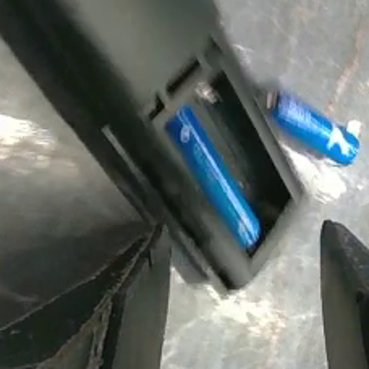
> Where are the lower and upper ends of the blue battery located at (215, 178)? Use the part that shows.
(256, 244) and (173, 113)
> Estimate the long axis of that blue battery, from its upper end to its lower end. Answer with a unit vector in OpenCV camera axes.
(0.48, 0.72, 0.50)
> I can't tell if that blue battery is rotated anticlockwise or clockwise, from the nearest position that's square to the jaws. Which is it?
anticlockwise
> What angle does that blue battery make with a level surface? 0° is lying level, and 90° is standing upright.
3°
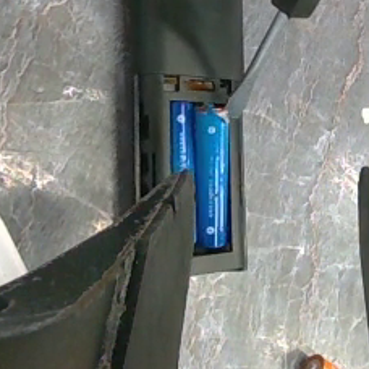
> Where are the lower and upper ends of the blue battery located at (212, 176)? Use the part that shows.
(213, 248) and (212, 105)
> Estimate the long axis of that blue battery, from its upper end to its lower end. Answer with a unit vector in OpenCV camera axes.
(0.01, 1.00, 0.06)
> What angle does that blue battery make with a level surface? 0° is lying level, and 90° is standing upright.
4°
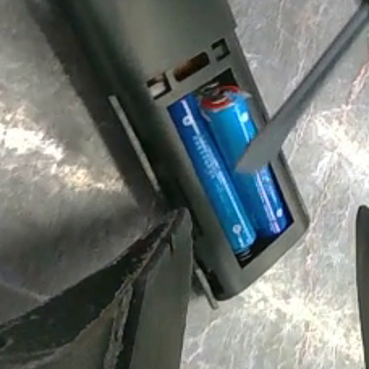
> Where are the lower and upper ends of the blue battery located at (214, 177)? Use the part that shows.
(251, 255) and (178, 100)
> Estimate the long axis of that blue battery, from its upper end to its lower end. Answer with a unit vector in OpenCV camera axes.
(0.41, 0.84, 0.36)
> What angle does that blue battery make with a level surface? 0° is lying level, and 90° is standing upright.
1°
